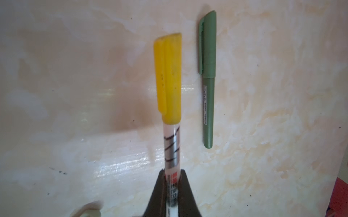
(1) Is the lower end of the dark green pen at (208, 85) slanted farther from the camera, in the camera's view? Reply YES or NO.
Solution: YES
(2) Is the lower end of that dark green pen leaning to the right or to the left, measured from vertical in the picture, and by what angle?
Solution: 0°.
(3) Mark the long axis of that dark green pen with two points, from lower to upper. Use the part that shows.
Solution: (208, 148) and (207, 11)
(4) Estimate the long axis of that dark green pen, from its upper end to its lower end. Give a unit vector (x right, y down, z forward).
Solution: x=0.08, y=0.95, z=0.29
